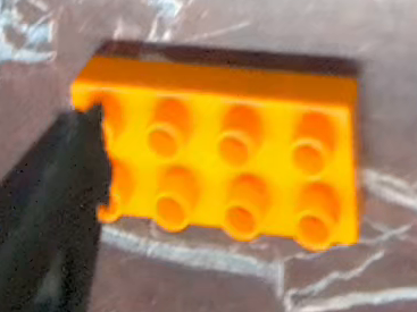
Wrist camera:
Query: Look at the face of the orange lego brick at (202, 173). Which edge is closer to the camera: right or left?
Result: the right edge
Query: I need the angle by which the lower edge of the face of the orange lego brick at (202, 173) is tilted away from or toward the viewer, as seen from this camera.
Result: 40 deg away from the viewer
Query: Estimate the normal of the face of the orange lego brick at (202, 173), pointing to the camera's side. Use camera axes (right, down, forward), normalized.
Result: (-0.34, 0.59, -0.73)
